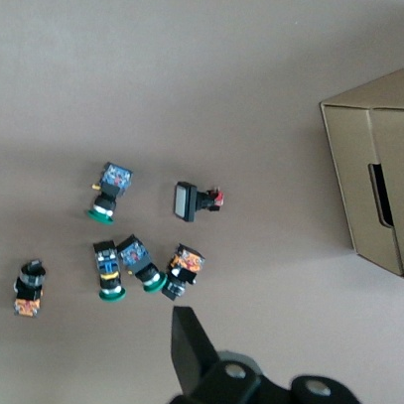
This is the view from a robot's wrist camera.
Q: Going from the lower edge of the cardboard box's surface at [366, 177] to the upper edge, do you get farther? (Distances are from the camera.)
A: Nope
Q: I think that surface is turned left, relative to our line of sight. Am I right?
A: Yep
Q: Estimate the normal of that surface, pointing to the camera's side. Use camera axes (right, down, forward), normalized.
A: x=-0.92, y=0.34, z=-0.19
